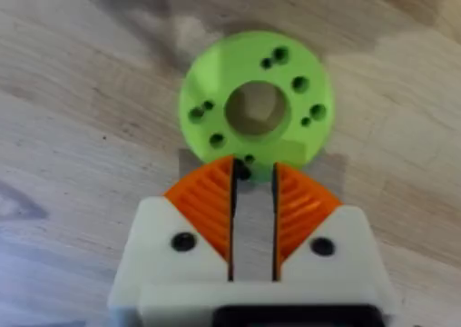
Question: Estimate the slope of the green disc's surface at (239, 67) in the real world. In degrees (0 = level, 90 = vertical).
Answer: 1°.

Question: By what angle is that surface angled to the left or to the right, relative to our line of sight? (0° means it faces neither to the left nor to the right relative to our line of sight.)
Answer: 3° right.

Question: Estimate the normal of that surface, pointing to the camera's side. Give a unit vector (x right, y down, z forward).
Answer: [0.03, 0.31, -0.95]

